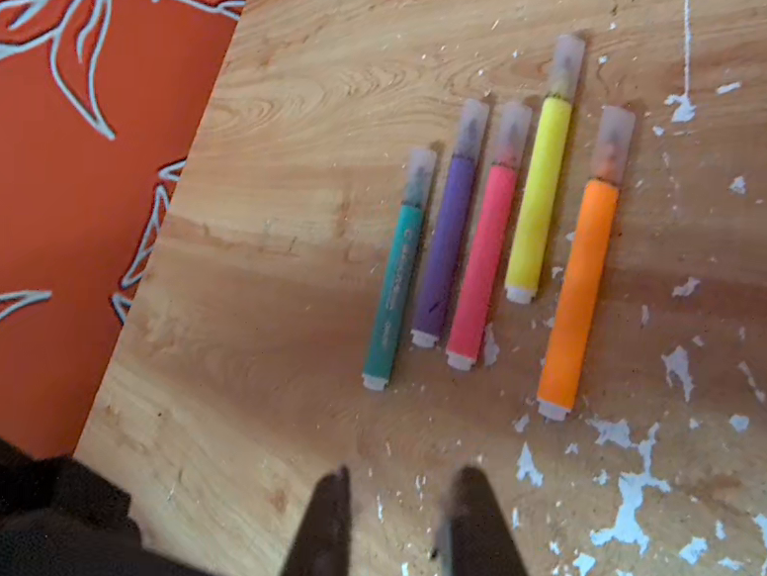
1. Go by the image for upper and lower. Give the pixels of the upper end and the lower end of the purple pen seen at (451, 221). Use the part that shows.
(478, 100) and (422, 347)
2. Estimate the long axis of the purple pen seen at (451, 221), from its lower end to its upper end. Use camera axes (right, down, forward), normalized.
(0.26, -0.96, 0.11)
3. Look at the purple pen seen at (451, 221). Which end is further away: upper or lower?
The upper end
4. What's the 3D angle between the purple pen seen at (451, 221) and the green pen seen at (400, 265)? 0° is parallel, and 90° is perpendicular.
5°
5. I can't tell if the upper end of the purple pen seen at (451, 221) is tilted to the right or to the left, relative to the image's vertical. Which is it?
To the right
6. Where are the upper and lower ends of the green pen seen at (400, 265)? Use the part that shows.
(426, 148) and (374, 389)
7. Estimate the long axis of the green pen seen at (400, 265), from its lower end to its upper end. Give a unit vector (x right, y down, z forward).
(0.23, -0.96, 0.19)
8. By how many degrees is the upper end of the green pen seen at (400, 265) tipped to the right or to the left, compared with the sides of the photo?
12° to the right
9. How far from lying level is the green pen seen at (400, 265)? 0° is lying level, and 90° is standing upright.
2°
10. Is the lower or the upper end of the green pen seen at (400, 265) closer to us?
The lower end
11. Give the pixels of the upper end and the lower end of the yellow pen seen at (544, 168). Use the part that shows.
(573, 35) and (516, 303)
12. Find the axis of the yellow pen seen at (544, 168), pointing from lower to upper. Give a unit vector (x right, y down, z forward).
(0.28, -0.96, 0.09)
